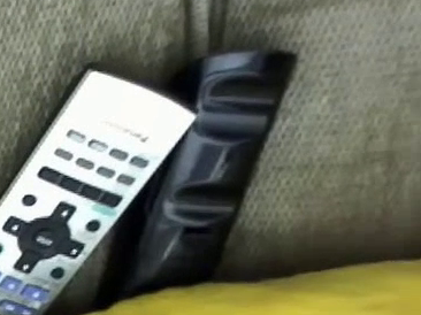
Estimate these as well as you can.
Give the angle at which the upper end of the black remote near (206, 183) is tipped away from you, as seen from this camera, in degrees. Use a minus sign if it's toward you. -18
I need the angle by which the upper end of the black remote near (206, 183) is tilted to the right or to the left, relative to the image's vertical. 23° to the right.
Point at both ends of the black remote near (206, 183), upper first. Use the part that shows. (265, 47) and (152, 309)
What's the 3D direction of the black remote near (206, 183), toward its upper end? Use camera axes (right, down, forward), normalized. [0.31, -0.91, -0.27]
